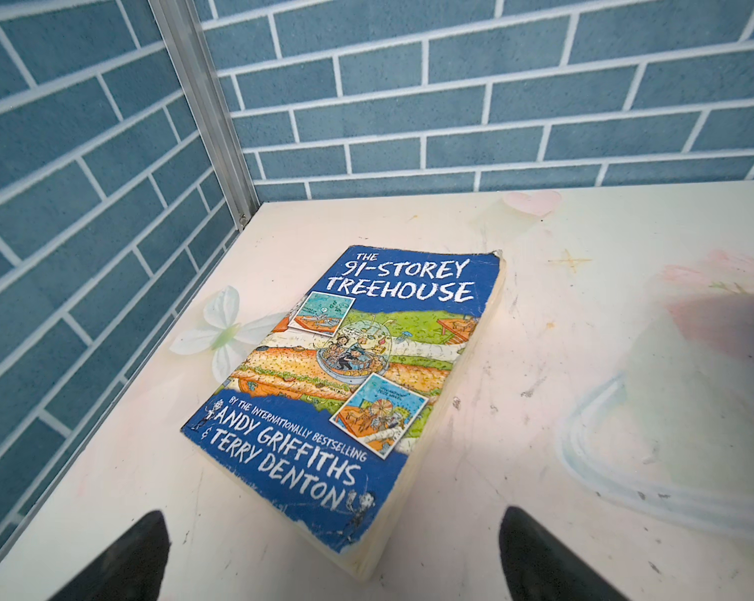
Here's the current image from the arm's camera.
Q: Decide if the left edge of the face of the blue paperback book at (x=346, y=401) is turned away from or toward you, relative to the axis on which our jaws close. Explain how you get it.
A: Normal (right, down, forward): (-0.18, -0.76, -0.63)
Line between the fingertips: (0.99, 0.00, 0.12)
Result: Away from me
